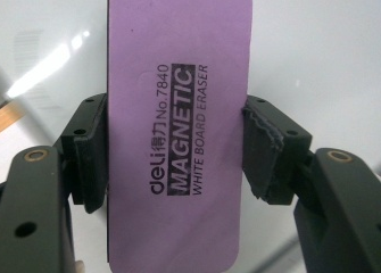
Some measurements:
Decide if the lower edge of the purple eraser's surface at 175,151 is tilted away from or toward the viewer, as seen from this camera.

Away from the viewer.

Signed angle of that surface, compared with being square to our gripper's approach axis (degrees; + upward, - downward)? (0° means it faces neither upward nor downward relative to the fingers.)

12

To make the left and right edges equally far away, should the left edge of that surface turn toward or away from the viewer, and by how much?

Turn it away from the viewer by 11°.

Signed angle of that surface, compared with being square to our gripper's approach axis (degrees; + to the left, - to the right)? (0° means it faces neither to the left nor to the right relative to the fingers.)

-7

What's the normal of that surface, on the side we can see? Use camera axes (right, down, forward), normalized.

(0.25, 0.10, -0.96)

